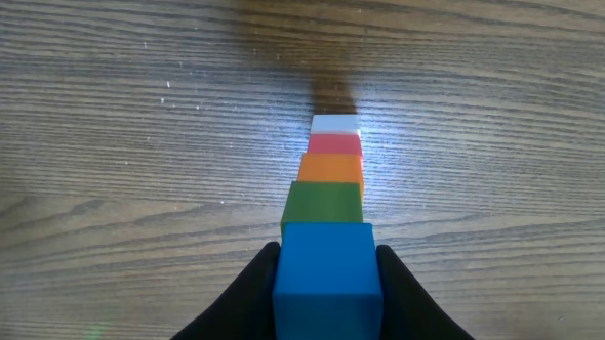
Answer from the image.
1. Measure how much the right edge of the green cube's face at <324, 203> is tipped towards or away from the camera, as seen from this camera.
2 degrees towards
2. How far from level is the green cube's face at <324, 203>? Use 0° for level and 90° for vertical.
80 degrees
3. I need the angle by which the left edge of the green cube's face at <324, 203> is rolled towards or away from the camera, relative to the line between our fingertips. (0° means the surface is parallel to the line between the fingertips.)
2 degrees away
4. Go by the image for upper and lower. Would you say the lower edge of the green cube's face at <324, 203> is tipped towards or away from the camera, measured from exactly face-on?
Towards
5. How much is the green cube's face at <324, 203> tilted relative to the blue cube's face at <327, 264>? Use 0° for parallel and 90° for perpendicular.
4 degrees
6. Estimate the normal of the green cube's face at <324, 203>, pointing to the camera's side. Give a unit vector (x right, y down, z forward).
x=-0.06, y=-0.80, z=-0.60
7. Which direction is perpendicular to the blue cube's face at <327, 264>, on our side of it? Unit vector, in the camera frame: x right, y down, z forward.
x=-0.01, y=-0.84, z=-0.55
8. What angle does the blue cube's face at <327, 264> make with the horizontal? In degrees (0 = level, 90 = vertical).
83 degrees
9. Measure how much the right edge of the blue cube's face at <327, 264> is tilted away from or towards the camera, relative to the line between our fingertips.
0 degrees
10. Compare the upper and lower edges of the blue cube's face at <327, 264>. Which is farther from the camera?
Upper
